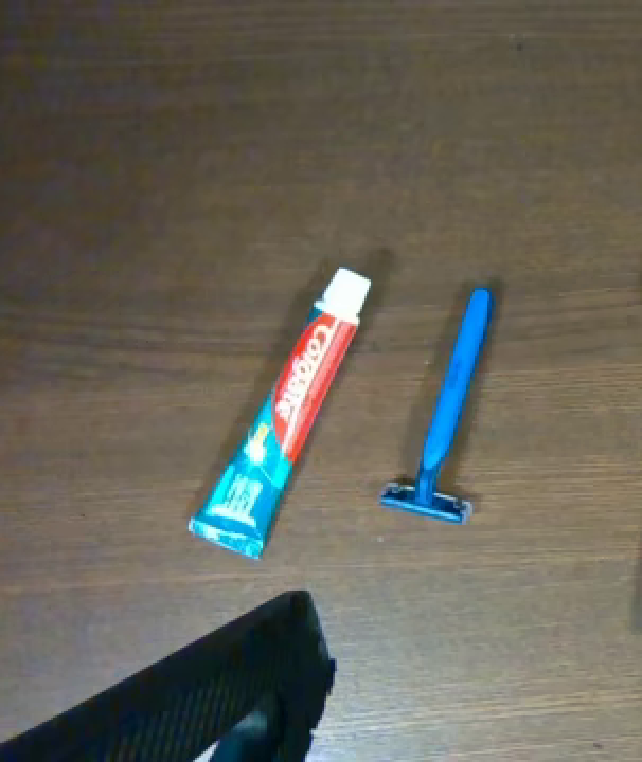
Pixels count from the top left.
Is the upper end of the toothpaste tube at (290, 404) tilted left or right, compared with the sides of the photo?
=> right
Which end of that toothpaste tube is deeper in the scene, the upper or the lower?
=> lower
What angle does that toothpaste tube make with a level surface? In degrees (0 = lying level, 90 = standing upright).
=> 3 degrees
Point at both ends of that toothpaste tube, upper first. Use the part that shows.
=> (356, 273) and (219, 548)
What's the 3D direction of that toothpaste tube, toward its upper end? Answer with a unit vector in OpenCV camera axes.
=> x=0.41, y=-0.90, z=-0.12
